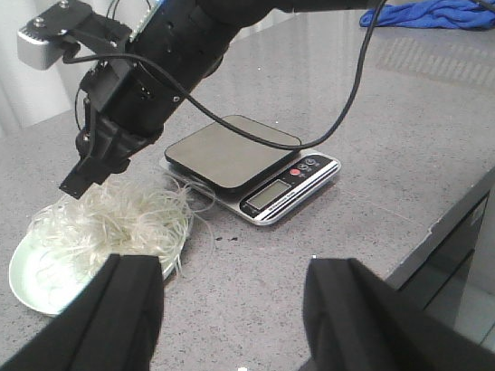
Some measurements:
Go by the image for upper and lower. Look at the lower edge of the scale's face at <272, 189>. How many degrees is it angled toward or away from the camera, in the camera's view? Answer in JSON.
{"direction": "toward", "degrees": 49}

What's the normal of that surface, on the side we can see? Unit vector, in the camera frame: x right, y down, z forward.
[-0.01, -0.76, -0.65]

